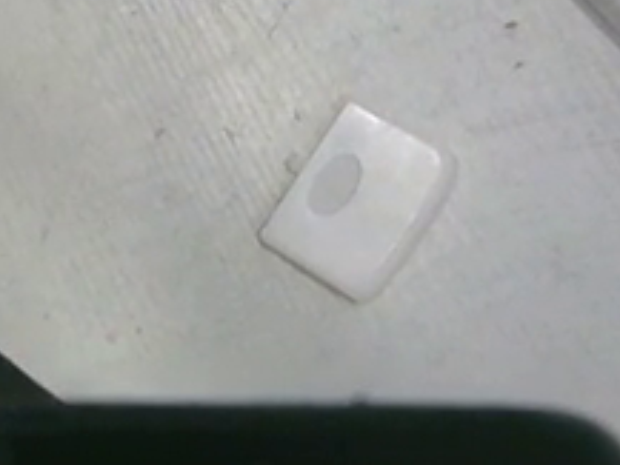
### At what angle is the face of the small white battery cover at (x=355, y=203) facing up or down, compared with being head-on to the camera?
6 degrees up

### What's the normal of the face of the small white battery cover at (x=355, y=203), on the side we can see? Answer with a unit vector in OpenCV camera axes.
x=0.09, y=-0.07, z=-0.99

